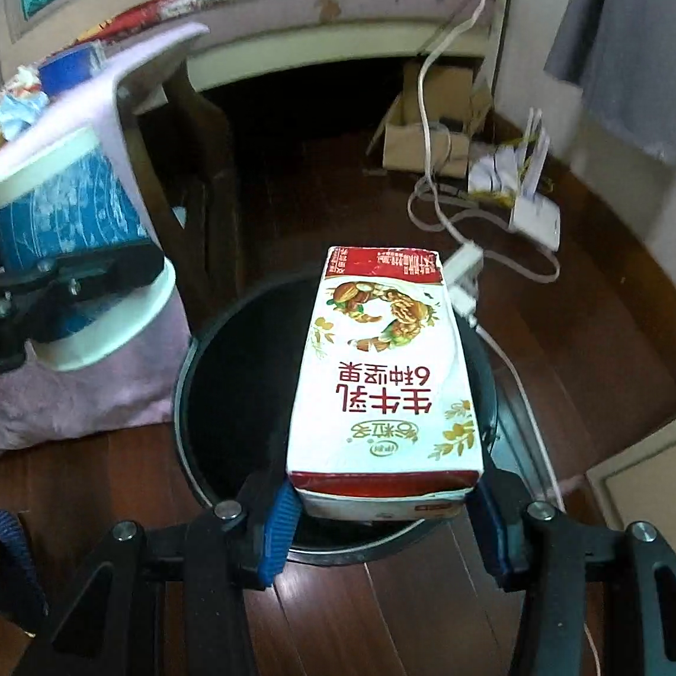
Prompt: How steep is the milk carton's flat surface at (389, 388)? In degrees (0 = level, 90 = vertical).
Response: 16 degrees.

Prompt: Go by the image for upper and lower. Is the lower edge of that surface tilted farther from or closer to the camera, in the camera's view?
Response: Closer to the camera.

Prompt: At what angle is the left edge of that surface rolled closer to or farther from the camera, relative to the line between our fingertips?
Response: Closer to the camera by 1 degree.

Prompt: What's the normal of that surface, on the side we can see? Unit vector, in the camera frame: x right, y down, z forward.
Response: (-0.06, -0.75, -0.66)

